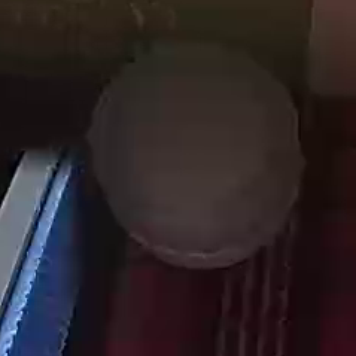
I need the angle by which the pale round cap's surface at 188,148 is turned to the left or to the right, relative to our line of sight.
5° to the left
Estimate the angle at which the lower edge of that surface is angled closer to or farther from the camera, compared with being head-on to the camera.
12° closer to the camera
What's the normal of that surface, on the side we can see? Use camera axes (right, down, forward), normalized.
x=-0.10, y=-0.18, z=-0.98
